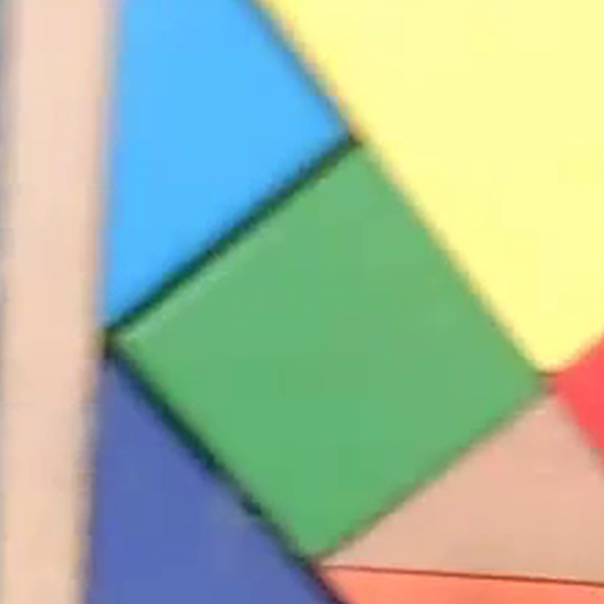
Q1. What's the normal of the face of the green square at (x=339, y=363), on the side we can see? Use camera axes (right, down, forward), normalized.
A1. [0.08, 0.22, -0.97]

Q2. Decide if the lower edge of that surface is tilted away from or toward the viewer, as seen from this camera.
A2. away from the viewer

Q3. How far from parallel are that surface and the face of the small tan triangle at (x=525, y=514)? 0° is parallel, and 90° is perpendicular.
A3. 3 deg

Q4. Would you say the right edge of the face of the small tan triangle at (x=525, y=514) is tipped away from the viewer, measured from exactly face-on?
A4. yes

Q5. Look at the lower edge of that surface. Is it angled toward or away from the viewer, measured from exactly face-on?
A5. away from the viewer

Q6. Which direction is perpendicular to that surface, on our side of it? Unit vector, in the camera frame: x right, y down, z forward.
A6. [0.12, 0.20, -0.97]

